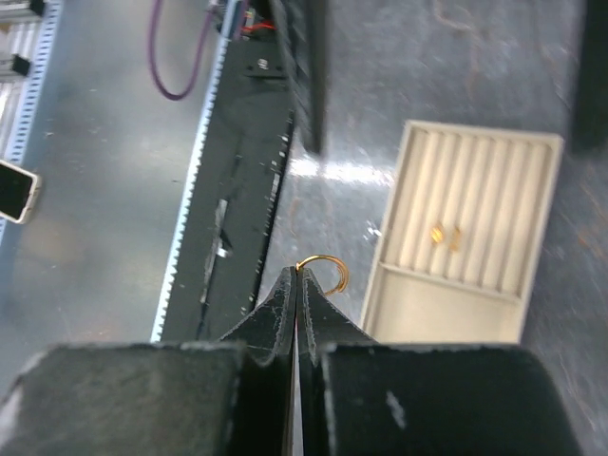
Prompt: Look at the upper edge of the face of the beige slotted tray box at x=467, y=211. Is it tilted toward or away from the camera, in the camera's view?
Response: Away

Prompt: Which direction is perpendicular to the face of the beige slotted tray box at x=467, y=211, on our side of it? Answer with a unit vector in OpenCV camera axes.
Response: (-0.35, -0.14, -0.93)

